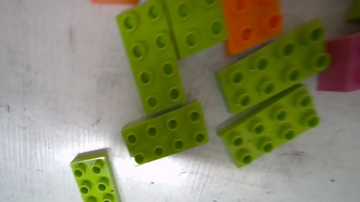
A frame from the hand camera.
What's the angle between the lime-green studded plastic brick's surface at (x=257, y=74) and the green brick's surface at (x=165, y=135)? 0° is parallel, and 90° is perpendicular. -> 2 degrees
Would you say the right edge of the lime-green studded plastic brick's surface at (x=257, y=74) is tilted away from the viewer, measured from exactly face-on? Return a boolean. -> true
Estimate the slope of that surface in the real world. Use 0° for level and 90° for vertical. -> 2 degrees
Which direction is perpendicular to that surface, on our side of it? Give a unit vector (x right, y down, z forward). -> (0.23, 0.08, -0.97)
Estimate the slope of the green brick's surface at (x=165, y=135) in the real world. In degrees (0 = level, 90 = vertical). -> 0 degrees
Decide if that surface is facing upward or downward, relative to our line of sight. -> down
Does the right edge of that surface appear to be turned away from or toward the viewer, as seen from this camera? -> away
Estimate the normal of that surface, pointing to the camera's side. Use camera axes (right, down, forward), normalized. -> (0.25, 0.10, -0.96)
